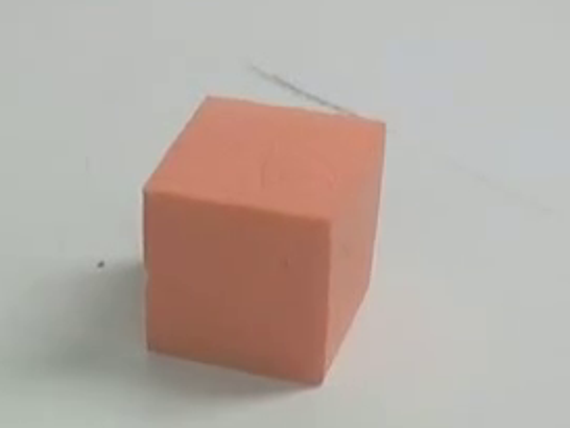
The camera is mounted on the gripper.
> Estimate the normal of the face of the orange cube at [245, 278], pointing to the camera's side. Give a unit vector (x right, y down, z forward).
[-0.30, 0.50, -0.81]
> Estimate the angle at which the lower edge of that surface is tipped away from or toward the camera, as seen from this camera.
away from the camera by 34 degrees
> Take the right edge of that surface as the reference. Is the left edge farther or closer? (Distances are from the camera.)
farther
